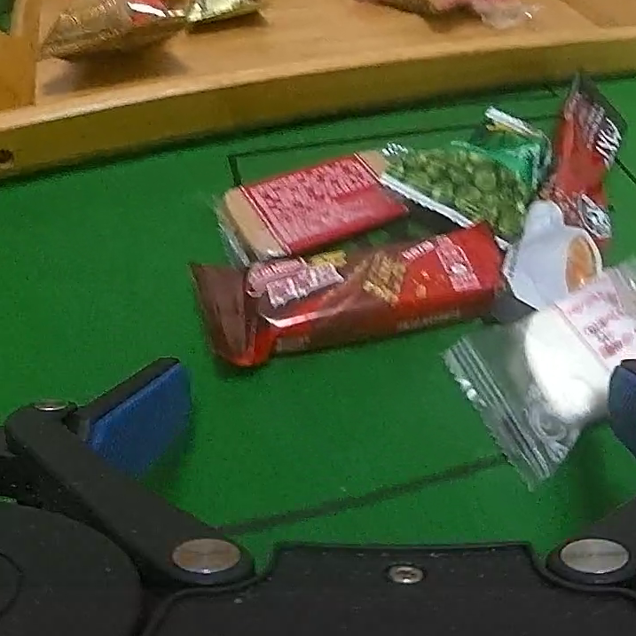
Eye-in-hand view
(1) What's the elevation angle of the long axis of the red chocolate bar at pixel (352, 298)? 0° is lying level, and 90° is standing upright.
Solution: 2 degrees
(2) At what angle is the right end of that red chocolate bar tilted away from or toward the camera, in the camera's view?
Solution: 12 degrees away
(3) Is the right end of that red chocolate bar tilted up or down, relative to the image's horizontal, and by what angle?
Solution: 11 degrees up
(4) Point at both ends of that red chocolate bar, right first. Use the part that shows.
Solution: (503, 266) and (201, 326)
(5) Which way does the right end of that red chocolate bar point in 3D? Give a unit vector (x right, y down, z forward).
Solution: [0.97, -0.20, 0.15]
